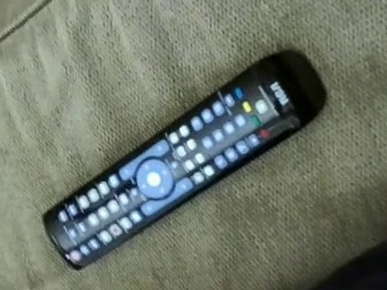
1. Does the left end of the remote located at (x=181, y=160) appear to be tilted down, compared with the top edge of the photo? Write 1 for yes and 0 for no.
1
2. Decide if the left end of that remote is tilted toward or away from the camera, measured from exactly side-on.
away from the camera
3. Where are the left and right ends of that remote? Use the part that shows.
(x=55, y=249) and (x=313, y=67)
